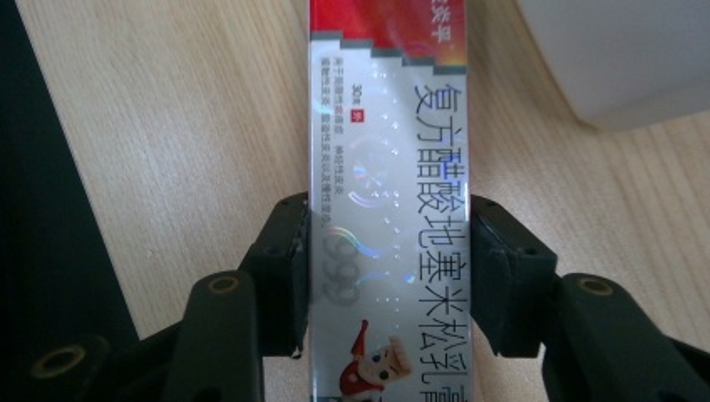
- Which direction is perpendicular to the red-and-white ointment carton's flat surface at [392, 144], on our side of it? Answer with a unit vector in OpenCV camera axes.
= (-0.08, 0.00, -1.00)
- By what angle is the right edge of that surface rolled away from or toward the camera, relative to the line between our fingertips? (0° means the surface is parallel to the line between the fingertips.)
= toward by 5 degrees
